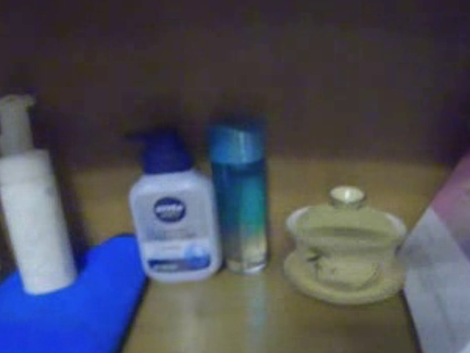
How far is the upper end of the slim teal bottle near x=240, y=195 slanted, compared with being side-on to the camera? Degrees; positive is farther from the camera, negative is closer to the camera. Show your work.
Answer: Ends: upper x=231, y=118; lower x=248, y=272
Axis, lower to upper (right, down, forward): x=-0.09, y=-0.93, z=-0.36
Result: -25
